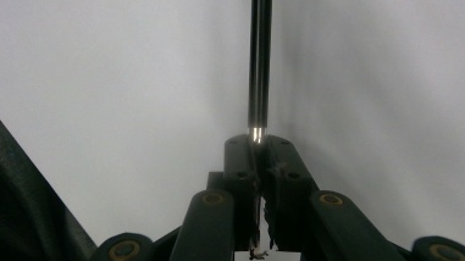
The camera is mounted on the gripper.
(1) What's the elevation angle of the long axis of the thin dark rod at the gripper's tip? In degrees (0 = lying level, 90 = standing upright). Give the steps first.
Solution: Ends: upper (261, 0); lower (257, 142)
Axis, lower to upper (right, down, forward): x=0.00, y=-0.97, z=-0.23
Up: x=-0.07, y=0.05, z=-1.00
Result: 11°
